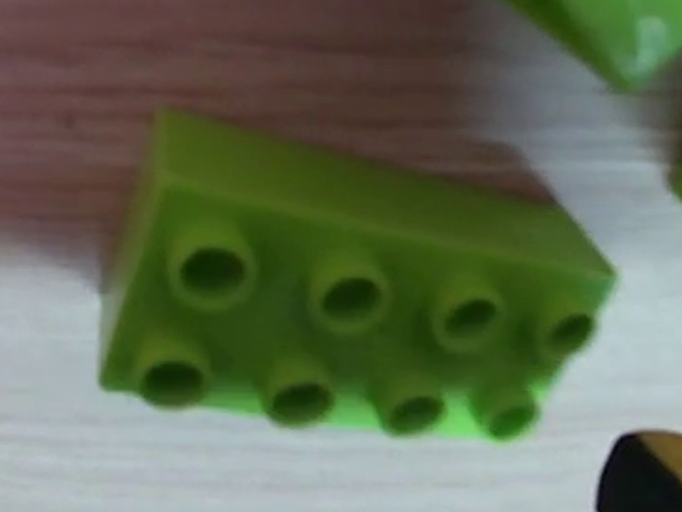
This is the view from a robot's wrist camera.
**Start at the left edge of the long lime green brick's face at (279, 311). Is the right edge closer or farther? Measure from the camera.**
farther

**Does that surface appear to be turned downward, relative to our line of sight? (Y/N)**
Y

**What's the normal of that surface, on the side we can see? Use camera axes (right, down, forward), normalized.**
[0.22, 0.50, -0.84]

